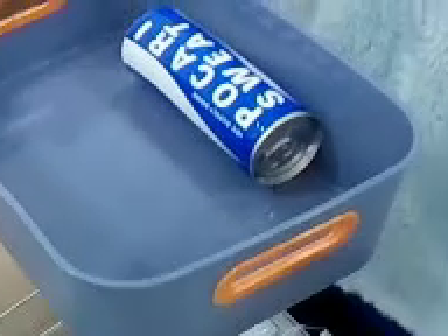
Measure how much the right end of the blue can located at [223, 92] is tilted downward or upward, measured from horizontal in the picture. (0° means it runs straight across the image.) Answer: 39 deg downward
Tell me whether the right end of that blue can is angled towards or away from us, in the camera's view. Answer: towards us
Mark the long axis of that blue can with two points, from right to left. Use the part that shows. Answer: [308, 164] and [133, 23]
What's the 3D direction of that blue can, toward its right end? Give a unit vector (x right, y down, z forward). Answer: (0.62, 0.58, -0.53)
